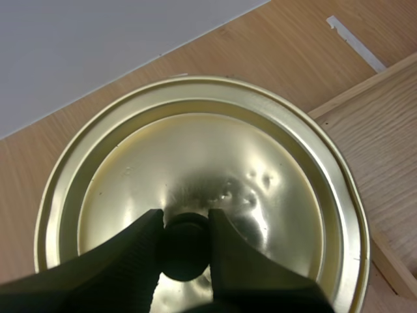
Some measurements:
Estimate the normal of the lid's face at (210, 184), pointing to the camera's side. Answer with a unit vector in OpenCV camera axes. x=-0.11, y=-0.07, z=-0.99
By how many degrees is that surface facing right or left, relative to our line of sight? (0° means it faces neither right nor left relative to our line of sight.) Left by 6 degrees
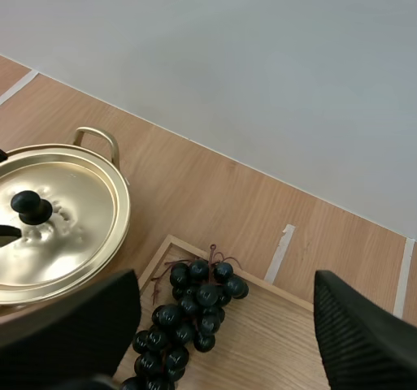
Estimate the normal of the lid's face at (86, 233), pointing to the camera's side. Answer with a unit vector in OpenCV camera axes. x=0.04, y=-0.46, z=-0.89
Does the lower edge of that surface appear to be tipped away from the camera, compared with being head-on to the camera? No
